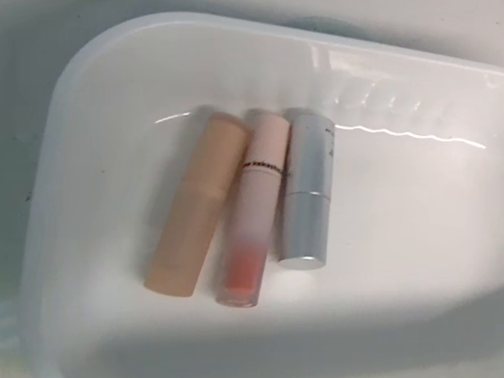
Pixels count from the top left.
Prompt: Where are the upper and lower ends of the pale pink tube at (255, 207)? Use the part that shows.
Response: (272, 113) and (237, 306)

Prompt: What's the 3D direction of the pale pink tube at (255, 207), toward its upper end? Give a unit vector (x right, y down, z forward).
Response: [0.16, -0.92, 0.35]

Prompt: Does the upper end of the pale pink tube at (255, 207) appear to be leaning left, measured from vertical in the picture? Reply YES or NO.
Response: NO

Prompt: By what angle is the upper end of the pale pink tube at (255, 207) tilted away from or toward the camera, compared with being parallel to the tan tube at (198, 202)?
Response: Away by 4 degrees.

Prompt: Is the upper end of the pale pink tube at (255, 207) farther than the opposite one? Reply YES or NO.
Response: YES

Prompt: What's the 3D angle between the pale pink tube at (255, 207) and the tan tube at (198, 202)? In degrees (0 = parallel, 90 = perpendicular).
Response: 8 degrees.

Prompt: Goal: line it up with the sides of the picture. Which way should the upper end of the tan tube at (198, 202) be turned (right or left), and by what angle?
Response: Turn it left by 20 degrees.

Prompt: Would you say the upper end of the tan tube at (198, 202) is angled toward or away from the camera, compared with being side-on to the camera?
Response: Away.

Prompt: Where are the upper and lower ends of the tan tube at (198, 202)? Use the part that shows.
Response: (229, 115) and (165, 294)

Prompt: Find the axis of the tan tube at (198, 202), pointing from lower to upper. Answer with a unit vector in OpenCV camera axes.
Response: [0.28, -0.92, 0.29]

